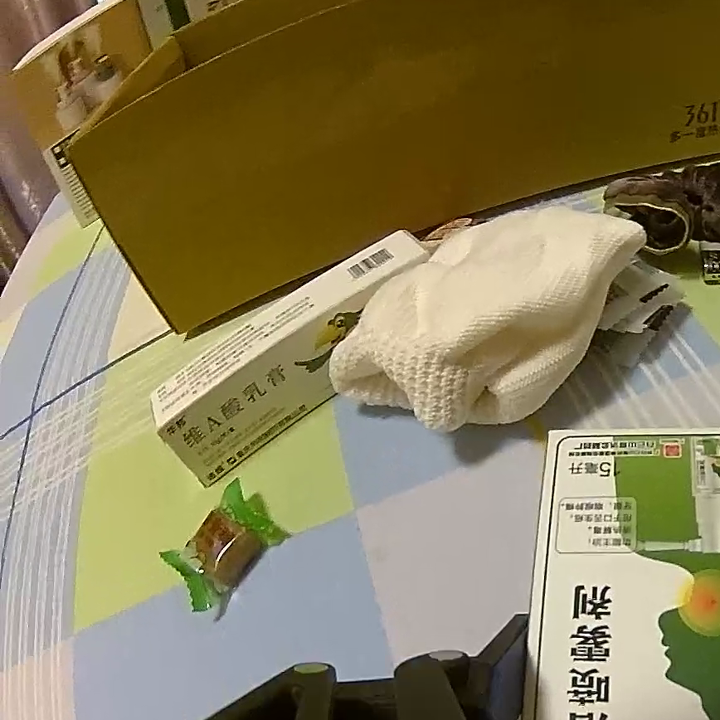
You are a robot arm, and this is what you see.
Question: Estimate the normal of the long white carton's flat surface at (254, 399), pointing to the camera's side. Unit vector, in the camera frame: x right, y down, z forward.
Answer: [0.39, 0.49, -0.78]

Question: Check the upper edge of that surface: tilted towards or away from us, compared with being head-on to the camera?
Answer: towards us

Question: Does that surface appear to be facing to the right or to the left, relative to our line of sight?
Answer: to the right

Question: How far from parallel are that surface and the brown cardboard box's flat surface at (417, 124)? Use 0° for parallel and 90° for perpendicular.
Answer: 19°

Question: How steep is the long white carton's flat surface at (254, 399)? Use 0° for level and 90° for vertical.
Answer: 89°

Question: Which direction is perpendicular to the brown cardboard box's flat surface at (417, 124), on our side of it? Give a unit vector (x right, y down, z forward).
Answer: [0.12, 0.67, -0.73]

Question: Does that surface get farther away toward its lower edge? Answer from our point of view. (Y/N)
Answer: Y

